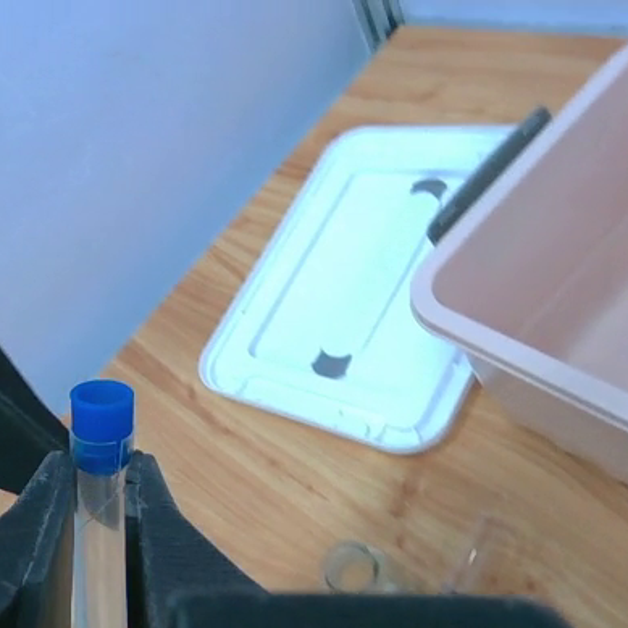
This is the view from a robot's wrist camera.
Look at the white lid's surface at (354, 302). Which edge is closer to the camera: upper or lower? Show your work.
Normal (right, down, forward): x=-0.34, y=-0.58, z=-0.74
Result: lower

